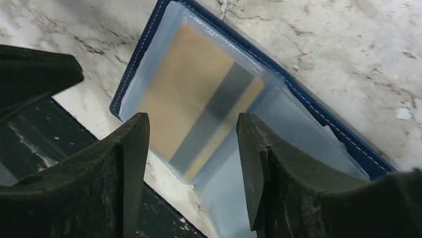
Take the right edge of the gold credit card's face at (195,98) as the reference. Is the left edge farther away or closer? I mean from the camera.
Farther away.
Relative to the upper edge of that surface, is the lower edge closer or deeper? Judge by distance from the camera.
Deeper.
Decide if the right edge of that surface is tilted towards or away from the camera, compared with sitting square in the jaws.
Towards.
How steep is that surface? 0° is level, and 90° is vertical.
1 deg.
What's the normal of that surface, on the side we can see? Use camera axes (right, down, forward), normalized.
x=-0.44, y=0.39, z=-0.81
